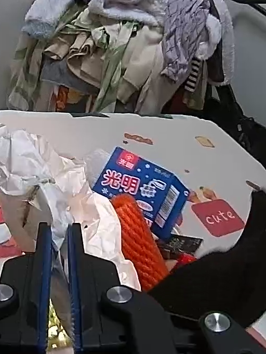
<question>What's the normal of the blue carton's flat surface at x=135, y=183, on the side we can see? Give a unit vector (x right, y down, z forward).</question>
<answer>(0.14, -0.36, -0.92)</answer>
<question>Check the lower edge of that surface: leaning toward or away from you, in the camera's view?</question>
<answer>Toward</answer>
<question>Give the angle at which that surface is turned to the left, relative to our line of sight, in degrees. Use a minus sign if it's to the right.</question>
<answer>-9</answer>
